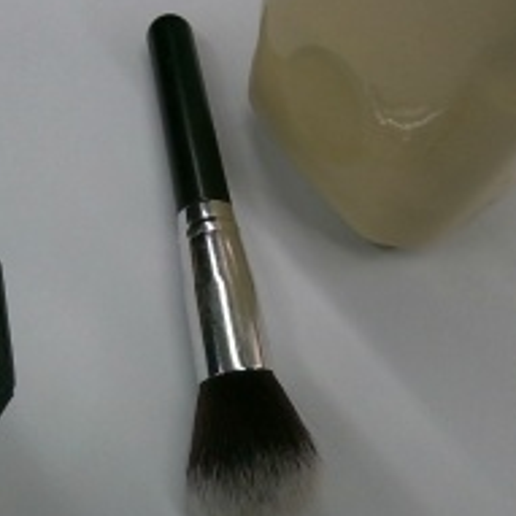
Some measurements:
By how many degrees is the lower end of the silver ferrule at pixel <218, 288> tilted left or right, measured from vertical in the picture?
11 degrees right
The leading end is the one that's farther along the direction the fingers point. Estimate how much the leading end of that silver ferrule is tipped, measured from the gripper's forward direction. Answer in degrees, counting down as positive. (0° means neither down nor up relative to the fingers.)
-44
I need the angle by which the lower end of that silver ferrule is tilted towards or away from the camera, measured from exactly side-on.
25 degrees towards
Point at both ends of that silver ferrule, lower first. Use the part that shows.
<234, 374> and <202, 203>
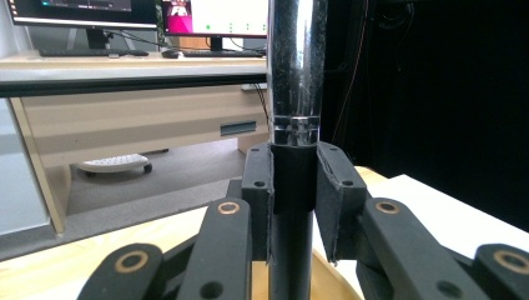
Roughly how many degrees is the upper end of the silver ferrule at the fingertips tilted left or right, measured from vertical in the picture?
3 degrees right
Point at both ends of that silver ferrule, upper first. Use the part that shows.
<300, 0> and <293, 145>
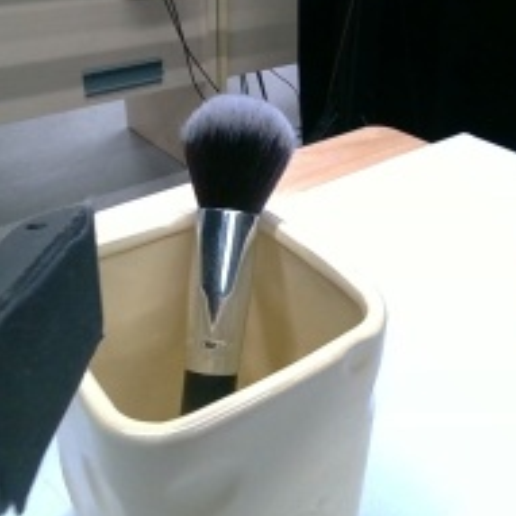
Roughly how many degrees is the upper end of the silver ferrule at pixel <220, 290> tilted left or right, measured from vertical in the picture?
7 degrees right
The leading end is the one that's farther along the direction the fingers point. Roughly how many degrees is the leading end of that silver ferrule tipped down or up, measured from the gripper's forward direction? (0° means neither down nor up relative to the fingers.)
72 degrees up
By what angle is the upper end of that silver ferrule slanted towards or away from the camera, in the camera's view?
9 degrees towards
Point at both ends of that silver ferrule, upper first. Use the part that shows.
<229, 210> and <210, 374>
